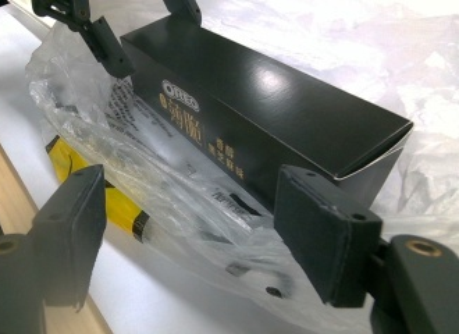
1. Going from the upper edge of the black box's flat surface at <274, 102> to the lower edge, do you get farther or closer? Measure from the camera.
closer
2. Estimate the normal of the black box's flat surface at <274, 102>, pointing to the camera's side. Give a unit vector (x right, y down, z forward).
[-0.03, -0.64, -0.77]
